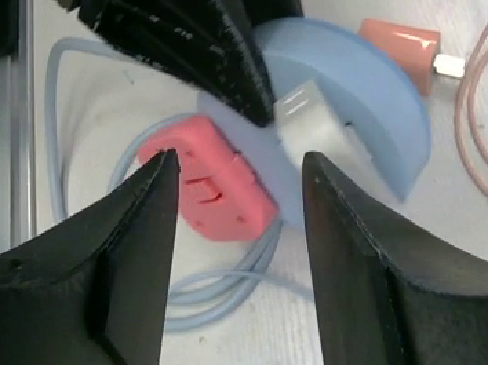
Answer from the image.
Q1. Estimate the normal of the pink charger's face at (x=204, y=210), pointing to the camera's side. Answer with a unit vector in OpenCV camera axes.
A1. x=-0.48, y=0.65, z=-0.59

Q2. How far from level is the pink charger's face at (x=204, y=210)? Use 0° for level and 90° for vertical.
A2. 54 degrees

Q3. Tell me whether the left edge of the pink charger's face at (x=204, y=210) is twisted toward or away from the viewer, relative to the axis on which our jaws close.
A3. Away

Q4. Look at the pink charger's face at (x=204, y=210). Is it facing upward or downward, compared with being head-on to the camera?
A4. Down

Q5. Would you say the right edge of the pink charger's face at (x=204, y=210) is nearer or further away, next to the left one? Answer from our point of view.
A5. Nearer

